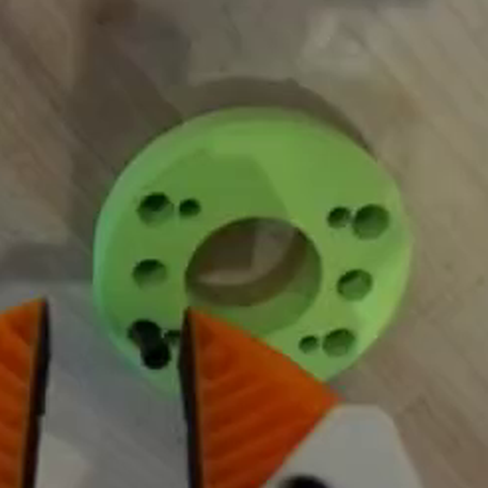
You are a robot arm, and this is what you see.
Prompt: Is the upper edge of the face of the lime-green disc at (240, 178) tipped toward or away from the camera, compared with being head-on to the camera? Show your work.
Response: Normal (right, down, forward): [0.18, 0.39, -0.91]
Result: toward

